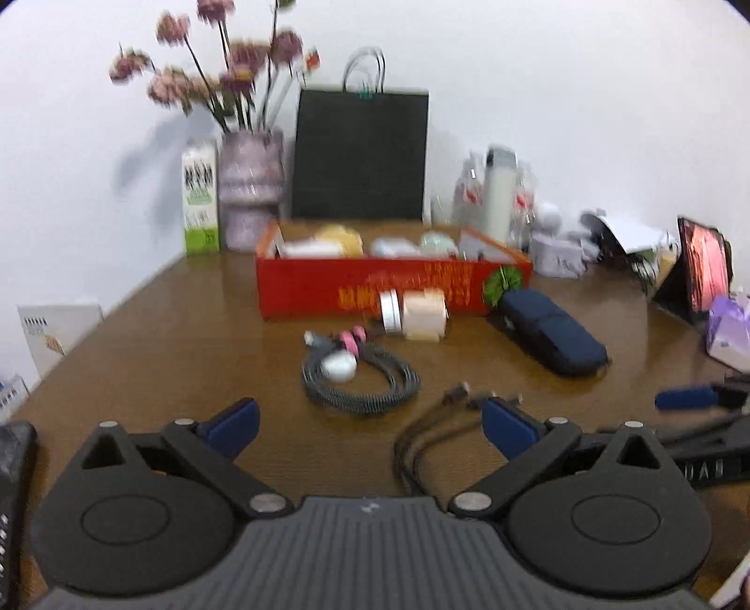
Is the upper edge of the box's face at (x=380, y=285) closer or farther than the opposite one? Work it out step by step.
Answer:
Normal (right, down, forward): x=0.16, y=0.43, z=-0.89
Result: closer
